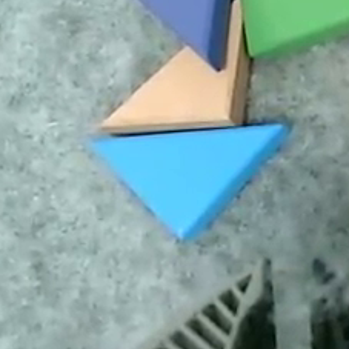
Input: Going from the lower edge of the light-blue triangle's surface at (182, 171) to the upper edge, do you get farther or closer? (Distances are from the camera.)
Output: Farther.
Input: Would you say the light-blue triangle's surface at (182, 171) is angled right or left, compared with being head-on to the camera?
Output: Left.
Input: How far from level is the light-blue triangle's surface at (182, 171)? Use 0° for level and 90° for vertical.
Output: 2°.
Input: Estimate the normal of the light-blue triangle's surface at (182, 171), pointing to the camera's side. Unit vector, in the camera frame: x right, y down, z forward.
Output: (-0.45, -0.19, -0.87)
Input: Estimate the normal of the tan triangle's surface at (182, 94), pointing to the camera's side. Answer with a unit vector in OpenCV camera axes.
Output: (-0.56, -0.31, -0.77)
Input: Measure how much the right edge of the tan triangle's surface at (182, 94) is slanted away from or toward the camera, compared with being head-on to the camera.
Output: 36° toward the camera.
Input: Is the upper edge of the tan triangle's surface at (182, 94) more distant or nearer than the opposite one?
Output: More distant.
